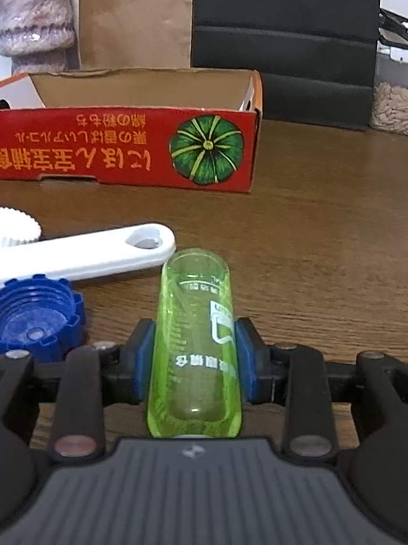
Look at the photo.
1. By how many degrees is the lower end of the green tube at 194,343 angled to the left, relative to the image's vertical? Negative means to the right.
2
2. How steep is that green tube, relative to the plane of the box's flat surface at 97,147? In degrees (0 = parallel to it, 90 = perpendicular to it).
84°.
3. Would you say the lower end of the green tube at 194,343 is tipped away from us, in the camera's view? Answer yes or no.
No.
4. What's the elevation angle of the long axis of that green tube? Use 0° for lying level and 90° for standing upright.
4°.
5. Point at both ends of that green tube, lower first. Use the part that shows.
191,438 and 197,248
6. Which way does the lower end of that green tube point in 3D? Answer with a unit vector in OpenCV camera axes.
[0.00, 0.66, -0.75]
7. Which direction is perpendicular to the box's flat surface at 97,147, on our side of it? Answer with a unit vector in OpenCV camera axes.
[-0.11, 0.64, -0.76]
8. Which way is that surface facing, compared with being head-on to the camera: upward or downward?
Downward.
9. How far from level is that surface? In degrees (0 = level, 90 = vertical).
87°.
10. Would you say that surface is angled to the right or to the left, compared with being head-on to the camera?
To the left.
